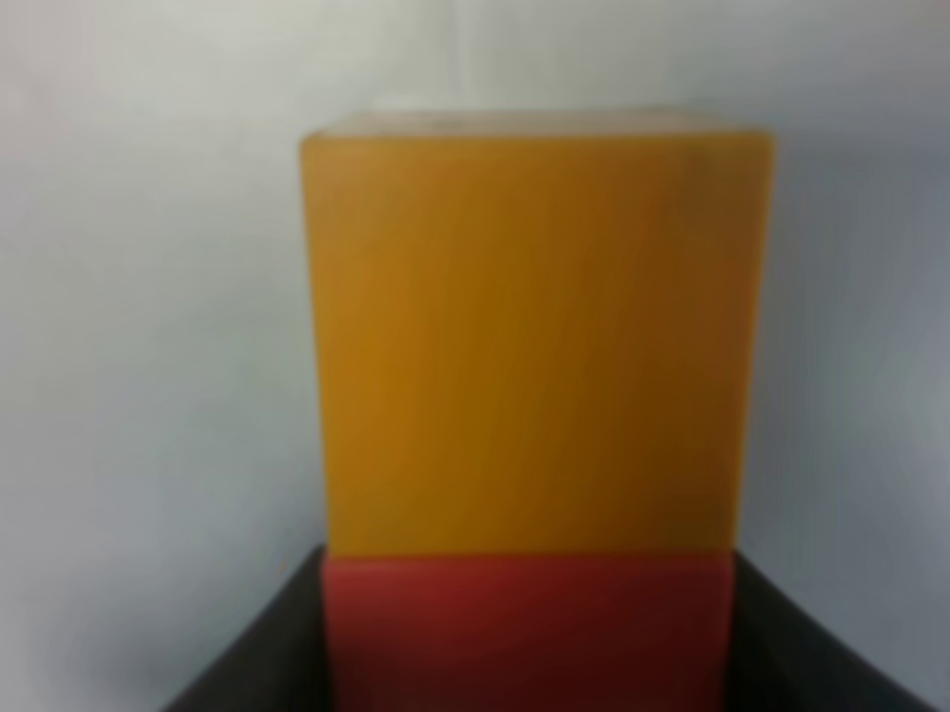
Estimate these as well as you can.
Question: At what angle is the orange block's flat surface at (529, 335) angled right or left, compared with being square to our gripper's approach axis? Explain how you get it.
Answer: Normal (right, down, forward): [0.00, 0.32, -0.95]
Fingers: [-0.03, -0.38, 0.92]
Result: Left by 2°

